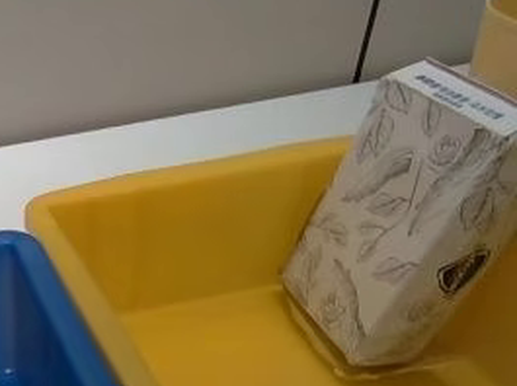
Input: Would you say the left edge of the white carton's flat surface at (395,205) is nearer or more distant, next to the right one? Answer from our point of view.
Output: More distant.
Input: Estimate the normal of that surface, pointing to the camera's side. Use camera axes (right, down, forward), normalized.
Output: x=-0.82, y=-0.04, z=-0.58
